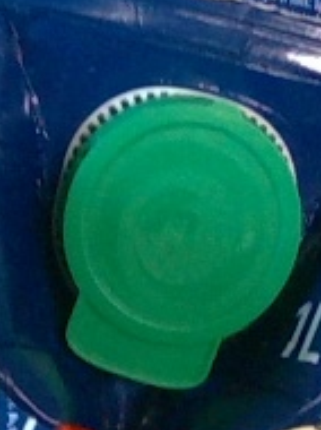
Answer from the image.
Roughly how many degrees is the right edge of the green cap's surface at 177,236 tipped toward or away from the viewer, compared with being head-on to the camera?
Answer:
away by 2°
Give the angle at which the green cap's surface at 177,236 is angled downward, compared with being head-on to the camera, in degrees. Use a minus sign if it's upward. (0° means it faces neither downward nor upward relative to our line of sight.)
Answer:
26
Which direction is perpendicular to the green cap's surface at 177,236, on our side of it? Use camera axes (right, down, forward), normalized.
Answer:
x=0.01, y=0.41, z=-0.91
